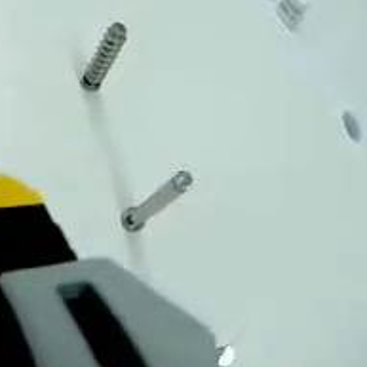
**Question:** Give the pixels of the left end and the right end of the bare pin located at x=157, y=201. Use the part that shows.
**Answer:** x=123, y=227 and x=190, y=174

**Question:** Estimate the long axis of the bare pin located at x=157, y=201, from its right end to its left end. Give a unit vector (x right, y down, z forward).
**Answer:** x=-0.54, y=0.42, z=0.73

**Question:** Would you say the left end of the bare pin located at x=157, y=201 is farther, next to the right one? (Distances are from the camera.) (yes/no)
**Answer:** Yes.

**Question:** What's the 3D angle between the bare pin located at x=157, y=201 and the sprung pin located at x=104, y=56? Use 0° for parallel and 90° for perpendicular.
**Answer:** 1°.

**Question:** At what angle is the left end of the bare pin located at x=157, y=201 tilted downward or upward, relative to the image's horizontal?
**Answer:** Down by 38°.

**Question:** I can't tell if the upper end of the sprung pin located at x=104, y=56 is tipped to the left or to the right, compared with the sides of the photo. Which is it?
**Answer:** Right.

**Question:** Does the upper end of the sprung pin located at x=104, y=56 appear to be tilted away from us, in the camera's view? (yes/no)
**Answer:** No.

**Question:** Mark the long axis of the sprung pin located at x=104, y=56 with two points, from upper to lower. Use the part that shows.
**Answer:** x=121, y=23 and x=85, y=89

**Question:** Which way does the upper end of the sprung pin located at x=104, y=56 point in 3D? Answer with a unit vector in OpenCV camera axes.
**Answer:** x=0.55, y=-0.44, z=-0.71

